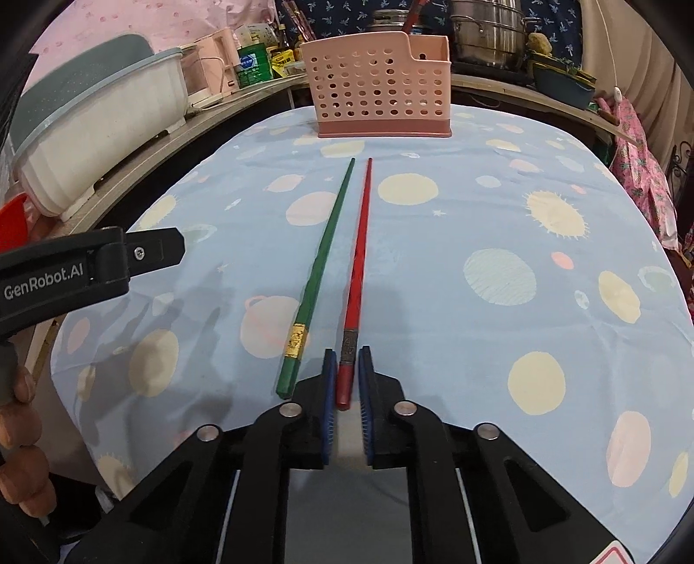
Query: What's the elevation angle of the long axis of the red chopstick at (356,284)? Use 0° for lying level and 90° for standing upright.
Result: 1°.
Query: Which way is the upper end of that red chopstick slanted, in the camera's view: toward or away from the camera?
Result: Away from the camera.
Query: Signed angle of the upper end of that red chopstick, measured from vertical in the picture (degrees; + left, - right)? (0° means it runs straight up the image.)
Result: -6
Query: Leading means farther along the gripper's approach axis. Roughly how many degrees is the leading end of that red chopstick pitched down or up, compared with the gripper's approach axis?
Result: Up by 38°.
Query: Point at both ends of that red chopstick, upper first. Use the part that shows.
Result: (370,158) and (341,410)
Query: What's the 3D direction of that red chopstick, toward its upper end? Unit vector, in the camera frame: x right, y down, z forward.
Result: [0.11, -0.77, 0.63]
